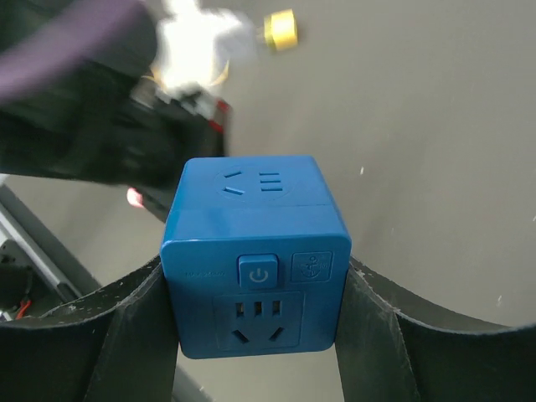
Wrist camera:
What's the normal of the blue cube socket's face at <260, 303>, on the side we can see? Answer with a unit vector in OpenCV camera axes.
x=0.08, y=0.47, z=-0.88
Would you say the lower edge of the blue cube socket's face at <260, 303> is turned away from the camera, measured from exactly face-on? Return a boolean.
True
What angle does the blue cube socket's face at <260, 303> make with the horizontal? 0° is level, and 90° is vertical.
56°.
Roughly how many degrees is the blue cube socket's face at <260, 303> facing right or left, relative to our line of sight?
5° right.
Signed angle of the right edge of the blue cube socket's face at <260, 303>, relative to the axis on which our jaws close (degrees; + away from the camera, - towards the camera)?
4
